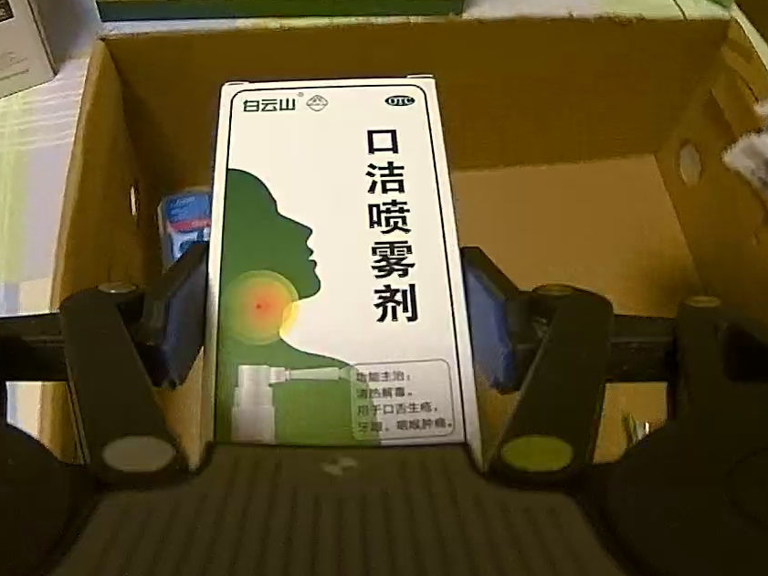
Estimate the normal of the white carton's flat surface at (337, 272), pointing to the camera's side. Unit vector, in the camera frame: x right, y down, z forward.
x=0.03, y=-0.39, z=-0.92
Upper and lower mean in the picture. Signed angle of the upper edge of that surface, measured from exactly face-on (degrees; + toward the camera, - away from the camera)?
-24
